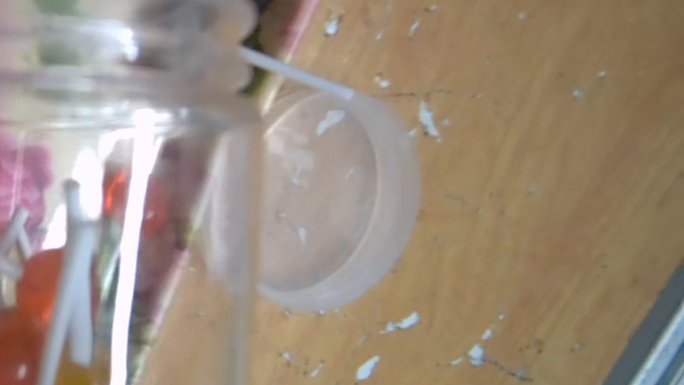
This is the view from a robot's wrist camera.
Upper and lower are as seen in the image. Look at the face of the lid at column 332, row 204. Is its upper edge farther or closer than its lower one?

closer

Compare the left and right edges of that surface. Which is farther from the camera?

the right edge

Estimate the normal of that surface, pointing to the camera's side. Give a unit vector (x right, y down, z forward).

[0.74, 0.16, -0.65]

